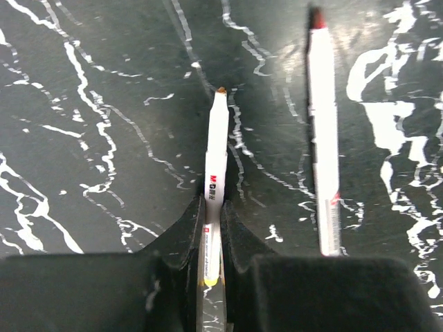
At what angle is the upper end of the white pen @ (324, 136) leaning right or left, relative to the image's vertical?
3° left.
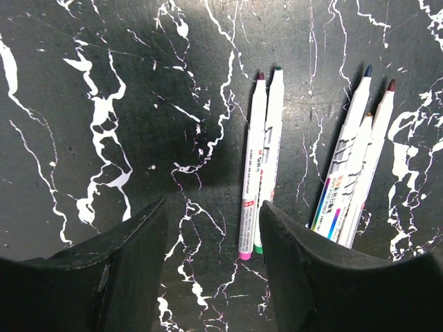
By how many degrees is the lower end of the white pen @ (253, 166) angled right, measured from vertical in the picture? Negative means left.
-5
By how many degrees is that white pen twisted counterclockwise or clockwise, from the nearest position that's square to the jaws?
2° clockwise.
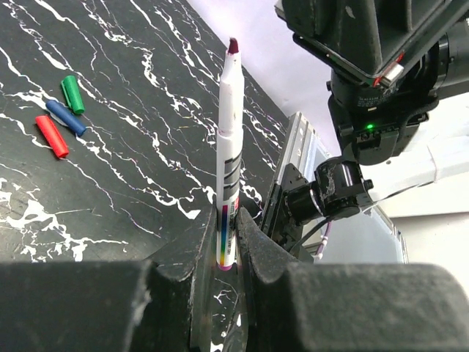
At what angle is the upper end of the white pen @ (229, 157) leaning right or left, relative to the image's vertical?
3° right.
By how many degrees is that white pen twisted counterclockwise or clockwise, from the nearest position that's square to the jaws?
3° clockwise.
